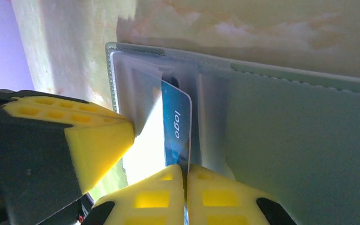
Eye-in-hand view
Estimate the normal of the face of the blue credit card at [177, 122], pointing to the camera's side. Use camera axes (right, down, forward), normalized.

(-0.78, 0.25, -0.57)

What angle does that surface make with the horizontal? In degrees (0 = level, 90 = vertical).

4°.

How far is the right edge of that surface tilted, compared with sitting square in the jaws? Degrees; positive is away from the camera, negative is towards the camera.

-51

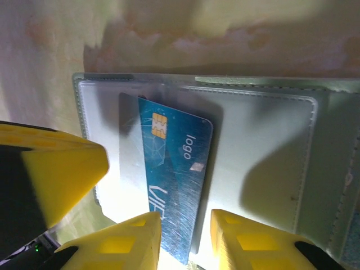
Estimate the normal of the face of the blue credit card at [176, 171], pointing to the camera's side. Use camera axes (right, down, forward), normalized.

(-0.58, 0.28, -0.77)

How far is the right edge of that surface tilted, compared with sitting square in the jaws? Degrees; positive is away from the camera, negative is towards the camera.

-35

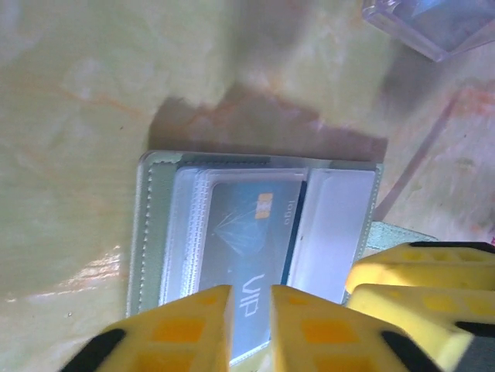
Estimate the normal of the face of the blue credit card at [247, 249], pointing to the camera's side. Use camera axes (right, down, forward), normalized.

(0.63, 0.28, -0.73)

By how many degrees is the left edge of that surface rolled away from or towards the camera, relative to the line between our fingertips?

Towards the camera by 40°.

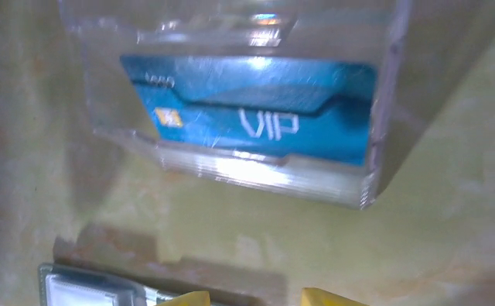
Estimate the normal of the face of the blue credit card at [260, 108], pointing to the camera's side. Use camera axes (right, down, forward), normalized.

(-0.36, 0.68, -0.64)

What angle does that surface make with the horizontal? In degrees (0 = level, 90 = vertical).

42°.

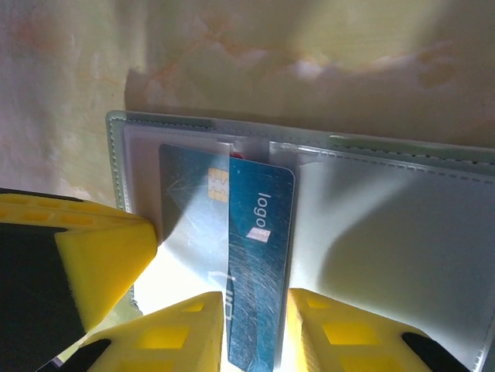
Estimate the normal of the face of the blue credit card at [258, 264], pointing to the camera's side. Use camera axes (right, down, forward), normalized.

(-0.46, 0.28, -0.84)

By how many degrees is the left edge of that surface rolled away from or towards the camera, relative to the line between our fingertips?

Away from the camera by 27°.

